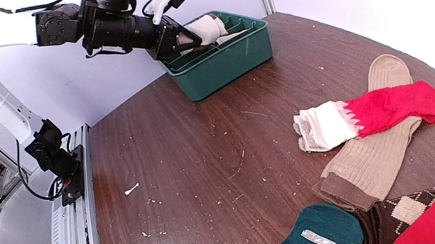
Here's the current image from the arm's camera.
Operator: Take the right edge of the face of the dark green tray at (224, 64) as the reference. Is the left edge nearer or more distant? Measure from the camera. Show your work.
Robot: Normal (right, down, forward): [0.48, 0.55, -0.68]
Result: nearer
